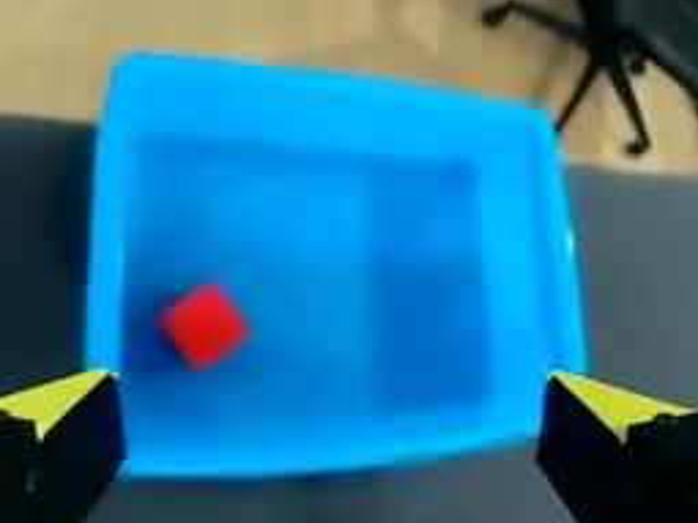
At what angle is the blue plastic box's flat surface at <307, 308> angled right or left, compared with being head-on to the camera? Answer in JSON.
{"direction": "right", "degrees": 18}

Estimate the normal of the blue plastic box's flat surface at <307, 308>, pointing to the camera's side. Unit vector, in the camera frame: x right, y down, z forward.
[0.38, -0.14, -0.91]

